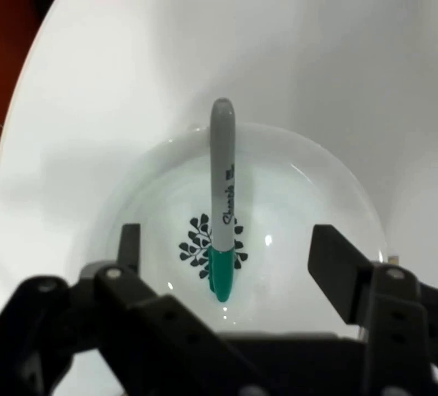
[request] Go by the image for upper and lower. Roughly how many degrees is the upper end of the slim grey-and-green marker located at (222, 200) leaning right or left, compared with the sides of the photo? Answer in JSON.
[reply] {"direction": "right", "degrees": 1}
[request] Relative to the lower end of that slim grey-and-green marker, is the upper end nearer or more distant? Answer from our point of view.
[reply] nearer
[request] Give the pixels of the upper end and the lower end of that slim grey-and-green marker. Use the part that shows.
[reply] (223, 98) and (221, 302)
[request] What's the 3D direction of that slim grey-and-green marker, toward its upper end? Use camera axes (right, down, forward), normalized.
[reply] (0.00, -0.77, -0.64)
